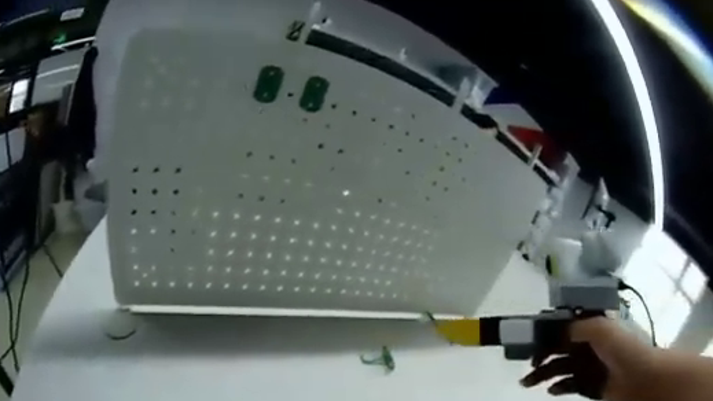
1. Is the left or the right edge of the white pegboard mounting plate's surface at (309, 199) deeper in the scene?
Right.
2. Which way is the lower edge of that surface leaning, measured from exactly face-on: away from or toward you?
Away.
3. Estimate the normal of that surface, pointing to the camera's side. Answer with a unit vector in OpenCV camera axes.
[0.38, 0.34, -0.86]
